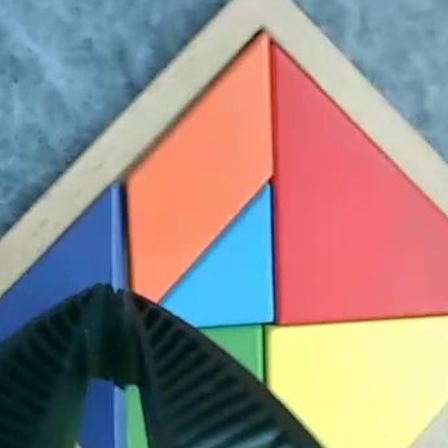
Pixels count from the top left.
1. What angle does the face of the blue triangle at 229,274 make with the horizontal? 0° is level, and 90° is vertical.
1 degree
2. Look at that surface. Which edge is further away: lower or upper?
lower
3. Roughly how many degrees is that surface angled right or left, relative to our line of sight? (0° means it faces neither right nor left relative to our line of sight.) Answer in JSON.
{"direction": "right", "degrees": 15}
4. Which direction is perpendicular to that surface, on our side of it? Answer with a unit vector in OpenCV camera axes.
(0.24, 0.08, -0.97)
